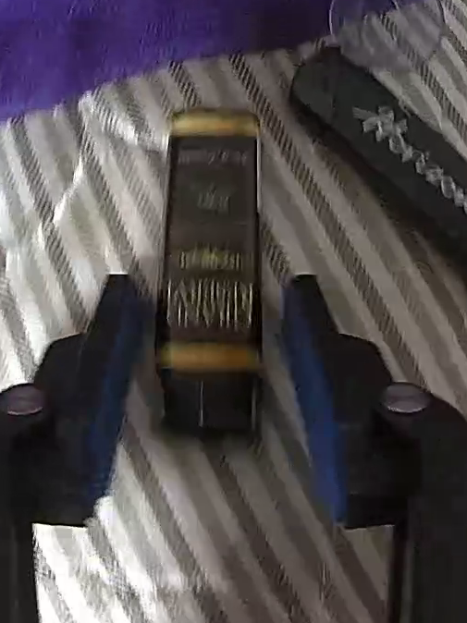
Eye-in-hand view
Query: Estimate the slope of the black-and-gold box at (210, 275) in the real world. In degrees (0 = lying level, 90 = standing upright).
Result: 1°
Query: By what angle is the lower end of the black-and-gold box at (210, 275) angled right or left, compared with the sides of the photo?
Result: 0°
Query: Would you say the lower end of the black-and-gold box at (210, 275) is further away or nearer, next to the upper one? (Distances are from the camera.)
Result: Nearer
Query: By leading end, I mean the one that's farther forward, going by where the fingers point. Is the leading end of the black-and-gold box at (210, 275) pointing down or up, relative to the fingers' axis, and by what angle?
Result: 45° up
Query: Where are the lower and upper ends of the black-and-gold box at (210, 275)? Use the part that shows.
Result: (210, 439) and (209, 109)
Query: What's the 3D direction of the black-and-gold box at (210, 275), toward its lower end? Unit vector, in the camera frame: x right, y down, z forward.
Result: (0.02, 0.98, -0.22)
